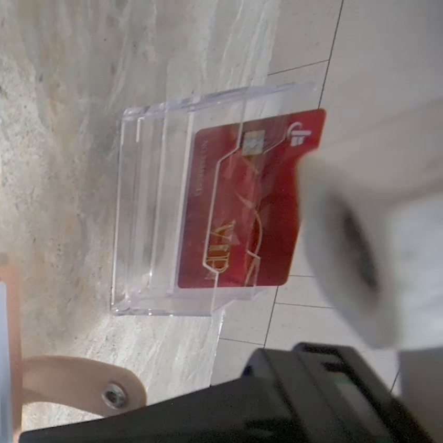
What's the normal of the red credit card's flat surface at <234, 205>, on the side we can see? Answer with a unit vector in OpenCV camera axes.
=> (0.20, 0.06, -0.98)
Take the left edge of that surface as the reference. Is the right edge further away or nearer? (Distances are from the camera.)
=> Further away.
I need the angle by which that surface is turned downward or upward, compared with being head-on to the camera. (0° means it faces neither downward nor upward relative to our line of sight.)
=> 2° down.
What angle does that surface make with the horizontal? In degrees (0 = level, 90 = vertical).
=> 70°.
